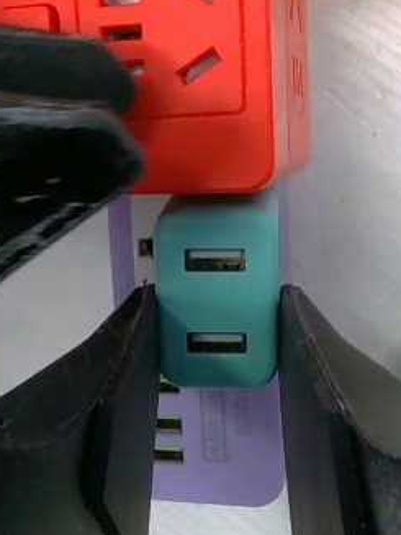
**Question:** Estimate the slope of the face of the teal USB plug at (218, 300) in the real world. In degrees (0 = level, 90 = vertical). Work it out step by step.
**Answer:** Normal (right, down, forward): (-0.14, 0.23, -0.96)
Up: (-0.23, 0.20, -0.95)
Result: 6°.

